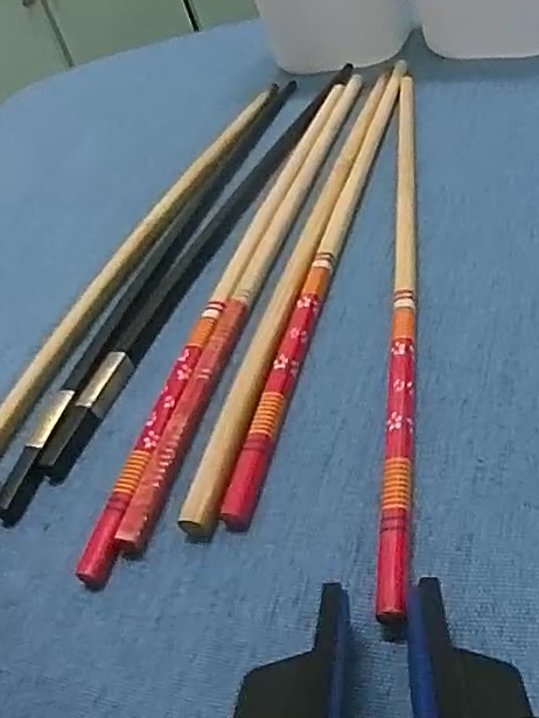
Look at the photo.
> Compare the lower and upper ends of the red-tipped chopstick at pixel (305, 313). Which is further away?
upper
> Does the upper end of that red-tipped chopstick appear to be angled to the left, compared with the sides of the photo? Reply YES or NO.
NO
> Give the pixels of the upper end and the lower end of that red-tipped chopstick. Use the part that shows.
(388, 101) and (230, 529)
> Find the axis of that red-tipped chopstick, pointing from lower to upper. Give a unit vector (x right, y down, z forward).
(0.27, -0.71, 0.64)
